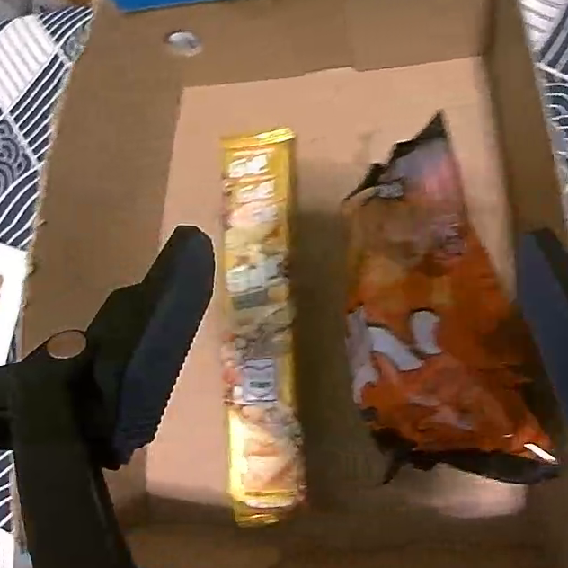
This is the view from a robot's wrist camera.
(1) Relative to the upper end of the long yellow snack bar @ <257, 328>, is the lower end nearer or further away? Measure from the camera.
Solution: nearer
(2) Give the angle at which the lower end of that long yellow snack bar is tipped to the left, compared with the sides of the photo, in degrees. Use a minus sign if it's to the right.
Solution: -1
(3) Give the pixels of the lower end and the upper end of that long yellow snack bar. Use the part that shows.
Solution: <267, 527> and <258, 127>
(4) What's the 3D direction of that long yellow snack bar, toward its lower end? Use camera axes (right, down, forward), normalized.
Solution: [0.02, 0.97, -0.23]
